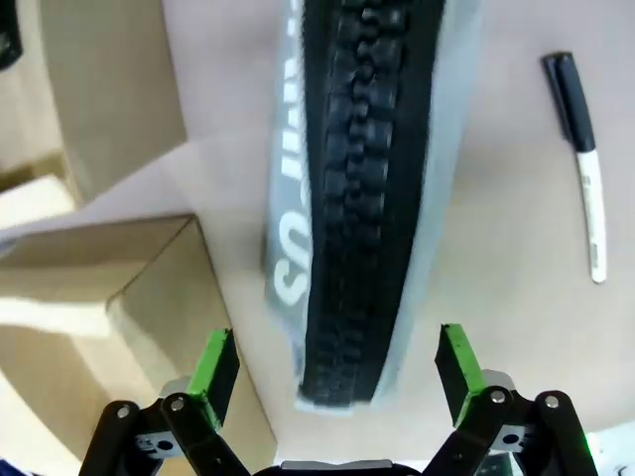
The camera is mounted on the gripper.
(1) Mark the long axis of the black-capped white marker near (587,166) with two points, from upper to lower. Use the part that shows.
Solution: (555,53) and (601,283)
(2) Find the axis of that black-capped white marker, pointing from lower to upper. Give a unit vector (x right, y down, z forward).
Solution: (-0.54, -0.73, -0.42)
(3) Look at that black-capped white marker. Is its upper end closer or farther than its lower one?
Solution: closer
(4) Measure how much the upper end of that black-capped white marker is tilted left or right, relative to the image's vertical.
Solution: left by 12°
